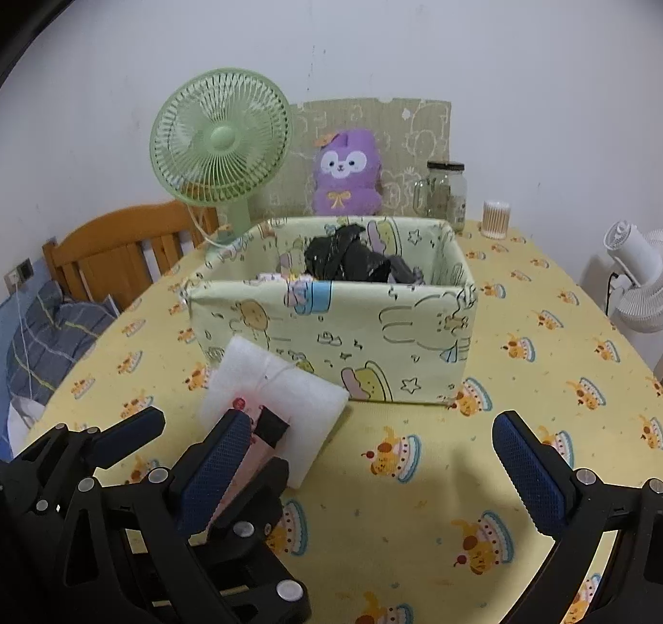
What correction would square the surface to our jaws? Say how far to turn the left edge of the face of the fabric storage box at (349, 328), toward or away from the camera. turn it 6° toward the camera
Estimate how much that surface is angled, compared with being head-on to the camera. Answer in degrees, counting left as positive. 11
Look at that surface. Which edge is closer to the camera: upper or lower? upper
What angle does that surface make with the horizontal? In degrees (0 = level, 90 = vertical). 90°
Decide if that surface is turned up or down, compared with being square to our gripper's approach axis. down
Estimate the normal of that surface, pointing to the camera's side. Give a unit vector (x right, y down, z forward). [-0.20, 0.55, -0.81]
